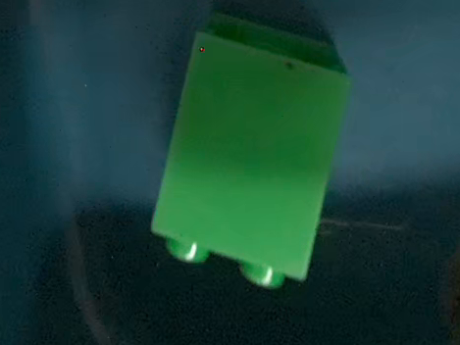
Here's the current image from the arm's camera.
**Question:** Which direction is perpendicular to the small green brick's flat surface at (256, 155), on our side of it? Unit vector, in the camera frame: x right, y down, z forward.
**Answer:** x=-0.08, y=0.31, z=-0.95

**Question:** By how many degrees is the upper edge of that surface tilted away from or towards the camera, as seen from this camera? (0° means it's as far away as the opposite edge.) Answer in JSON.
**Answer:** {"direction": "towards", "degrees": 17}

